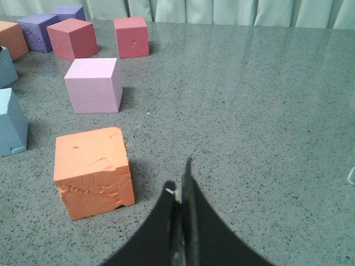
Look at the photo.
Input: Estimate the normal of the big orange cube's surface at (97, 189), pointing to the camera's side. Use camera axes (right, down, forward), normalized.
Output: x=0.30, y=0.60, z=-0.74
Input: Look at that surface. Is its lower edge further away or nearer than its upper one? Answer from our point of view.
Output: further away
